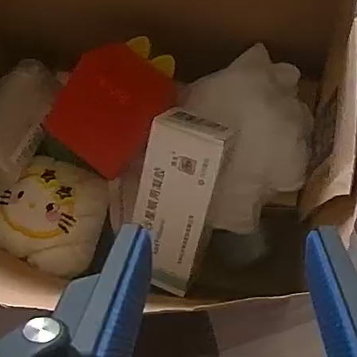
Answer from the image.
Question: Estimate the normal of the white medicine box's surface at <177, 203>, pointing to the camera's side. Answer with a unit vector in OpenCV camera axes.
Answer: x=-0.38, y=0.33, z=-0.86

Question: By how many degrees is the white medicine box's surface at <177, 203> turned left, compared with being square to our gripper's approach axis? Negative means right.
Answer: 18

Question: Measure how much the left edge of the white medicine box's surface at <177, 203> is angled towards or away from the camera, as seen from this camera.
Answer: away by 25°

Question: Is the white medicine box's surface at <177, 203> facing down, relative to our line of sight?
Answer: yep

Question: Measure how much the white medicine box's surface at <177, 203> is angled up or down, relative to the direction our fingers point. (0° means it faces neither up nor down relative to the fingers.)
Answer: up by 3°

